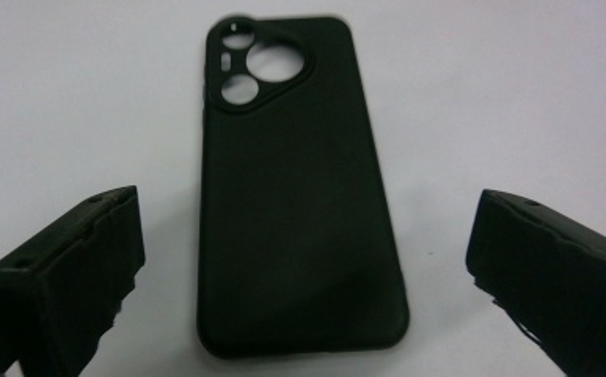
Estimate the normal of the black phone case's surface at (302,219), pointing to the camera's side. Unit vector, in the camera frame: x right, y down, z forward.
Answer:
(0.06, -0.39, -0.92)
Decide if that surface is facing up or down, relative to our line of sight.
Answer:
up
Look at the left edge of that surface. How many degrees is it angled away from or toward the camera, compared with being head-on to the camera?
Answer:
4° toward the camera
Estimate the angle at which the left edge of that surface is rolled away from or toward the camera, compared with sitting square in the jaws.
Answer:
1° away from the camera
